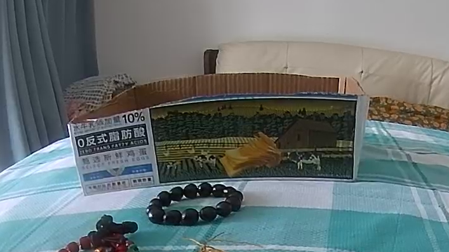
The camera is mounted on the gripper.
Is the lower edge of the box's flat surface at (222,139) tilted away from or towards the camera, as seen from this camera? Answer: Away
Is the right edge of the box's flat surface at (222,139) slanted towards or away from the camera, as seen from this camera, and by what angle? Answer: 8° towards
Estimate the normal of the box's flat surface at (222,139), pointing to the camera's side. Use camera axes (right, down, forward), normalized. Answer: (-0.13, 0.20, -0.97)
